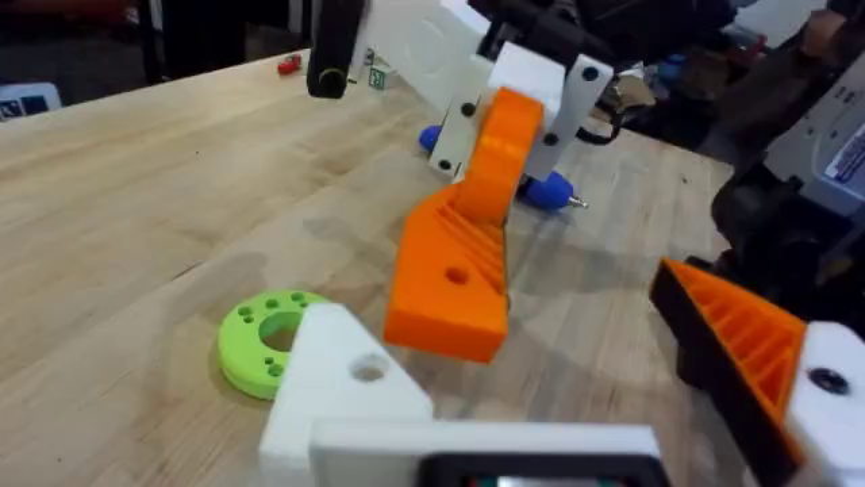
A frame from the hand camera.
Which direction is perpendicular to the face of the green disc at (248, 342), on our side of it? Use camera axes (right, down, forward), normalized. (0.17, -0.80, -0.57)
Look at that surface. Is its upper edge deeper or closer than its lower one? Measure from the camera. deeper
